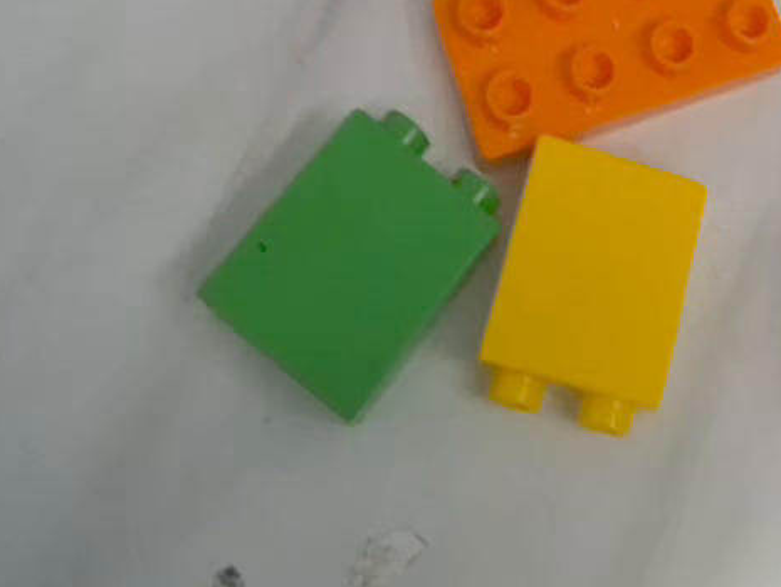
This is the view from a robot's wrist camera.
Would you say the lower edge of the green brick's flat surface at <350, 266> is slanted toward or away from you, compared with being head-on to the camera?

toward

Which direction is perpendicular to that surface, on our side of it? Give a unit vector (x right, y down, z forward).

[-0.03, -0.18, -0.98]

